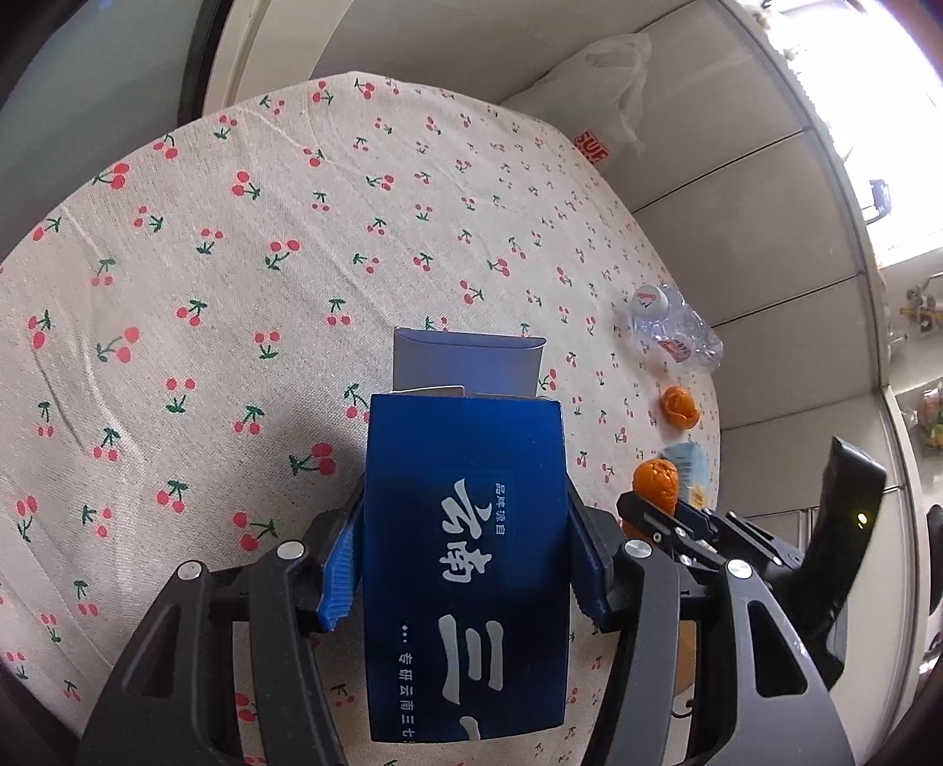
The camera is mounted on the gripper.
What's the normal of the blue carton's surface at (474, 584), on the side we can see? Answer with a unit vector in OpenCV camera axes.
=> (0.11, -0.42, -0.90)
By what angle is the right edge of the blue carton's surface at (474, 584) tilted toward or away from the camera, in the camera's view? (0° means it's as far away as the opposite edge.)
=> 7° away
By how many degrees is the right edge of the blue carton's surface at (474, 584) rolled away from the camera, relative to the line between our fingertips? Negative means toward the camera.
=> 4
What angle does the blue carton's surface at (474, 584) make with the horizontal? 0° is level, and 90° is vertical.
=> 32°
